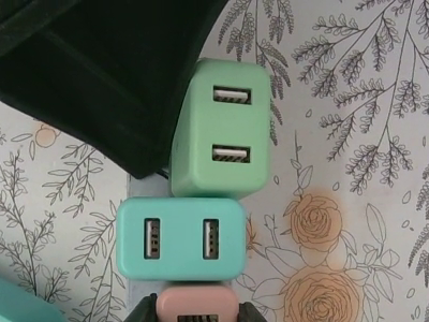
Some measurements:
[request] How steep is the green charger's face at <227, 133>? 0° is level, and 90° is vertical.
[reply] 5 degrees
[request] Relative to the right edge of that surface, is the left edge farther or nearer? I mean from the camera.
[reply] Nearer
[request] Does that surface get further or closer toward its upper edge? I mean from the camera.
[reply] Further
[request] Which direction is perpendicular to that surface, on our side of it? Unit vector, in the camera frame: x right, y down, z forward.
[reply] [0.18, -0.19, -0.96]
